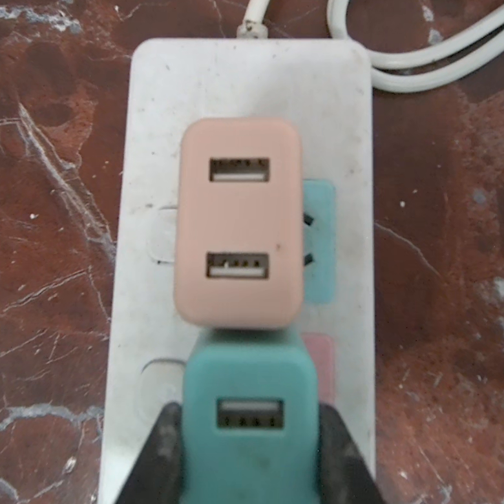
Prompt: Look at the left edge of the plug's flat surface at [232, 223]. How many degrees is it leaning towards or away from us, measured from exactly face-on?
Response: away from us by 6 degrees

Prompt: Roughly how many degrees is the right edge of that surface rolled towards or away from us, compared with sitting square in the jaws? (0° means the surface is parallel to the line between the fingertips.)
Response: towards us by 5 degrees

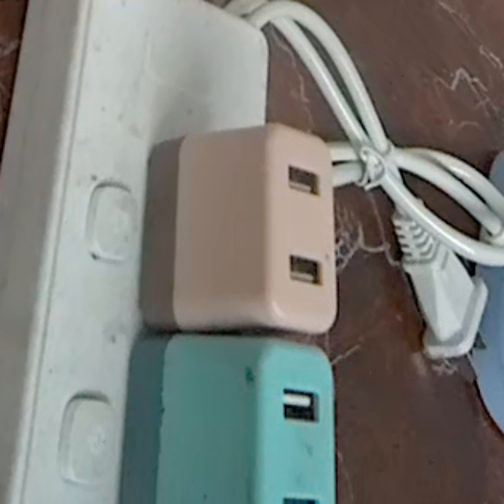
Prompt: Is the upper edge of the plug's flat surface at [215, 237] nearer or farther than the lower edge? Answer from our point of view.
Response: farther

